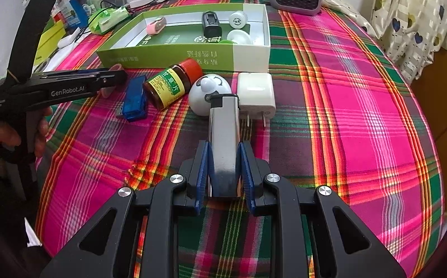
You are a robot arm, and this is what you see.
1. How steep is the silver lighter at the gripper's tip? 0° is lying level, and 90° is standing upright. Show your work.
Ends: upper (223, 94); lower (224, 198)
Axis, lower to upper (right, down, forward): x=-0.01, y=-0.97, z=0.25
Up: x=-0.07, y=-0.48, z=-0.88
Result: 14 degrees.
